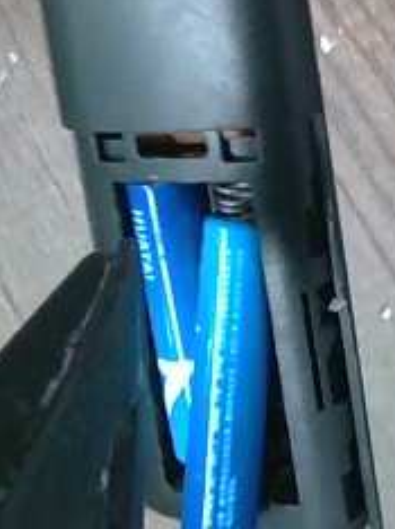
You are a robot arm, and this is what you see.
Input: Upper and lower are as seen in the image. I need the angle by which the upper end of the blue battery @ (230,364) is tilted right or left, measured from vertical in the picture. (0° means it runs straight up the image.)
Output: 1 degree right
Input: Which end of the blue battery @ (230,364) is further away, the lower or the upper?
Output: Lower
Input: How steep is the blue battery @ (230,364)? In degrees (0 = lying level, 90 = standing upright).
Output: 6 degrees
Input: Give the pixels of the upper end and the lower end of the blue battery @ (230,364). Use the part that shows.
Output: (232,218) and (227,528)
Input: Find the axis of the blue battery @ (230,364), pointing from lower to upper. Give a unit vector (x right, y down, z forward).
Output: x=0.00, y=-0.94, z=-0.33
